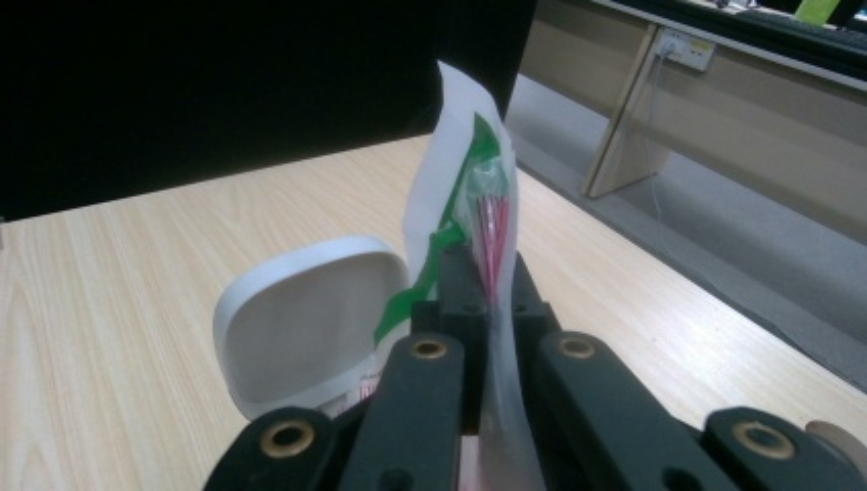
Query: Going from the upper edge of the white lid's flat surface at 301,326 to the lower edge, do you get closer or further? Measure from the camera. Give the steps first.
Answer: Normal (right, down, forward): x=0.62, y=0.57, z=-0.55
Result: further
